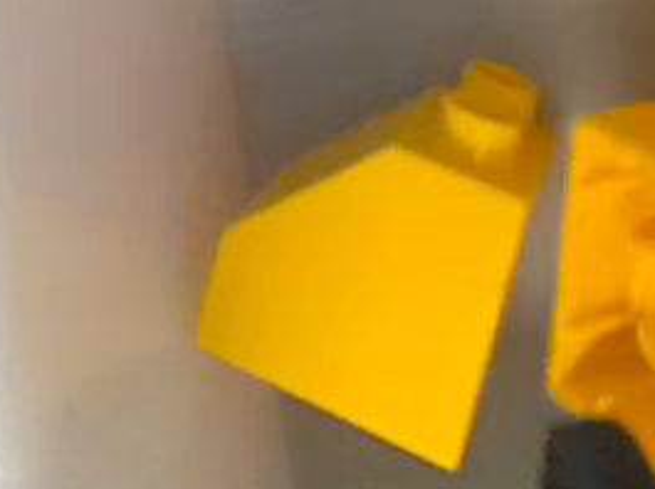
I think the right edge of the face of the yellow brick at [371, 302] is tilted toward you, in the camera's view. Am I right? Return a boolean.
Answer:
true
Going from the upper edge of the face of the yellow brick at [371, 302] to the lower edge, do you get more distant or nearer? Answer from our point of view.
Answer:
more distant
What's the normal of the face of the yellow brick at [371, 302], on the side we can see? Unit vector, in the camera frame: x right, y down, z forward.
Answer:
x=-0.28, y=0.21, z=-0.94
